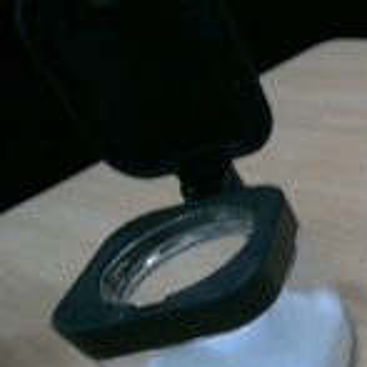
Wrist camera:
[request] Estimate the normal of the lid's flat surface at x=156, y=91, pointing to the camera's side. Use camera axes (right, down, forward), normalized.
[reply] x=-0.21, y=0.43, z=-0.88
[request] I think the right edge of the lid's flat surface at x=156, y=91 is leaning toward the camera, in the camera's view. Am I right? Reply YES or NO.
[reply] YES
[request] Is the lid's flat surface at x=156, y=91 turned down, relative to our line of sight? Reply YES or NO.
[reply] YES
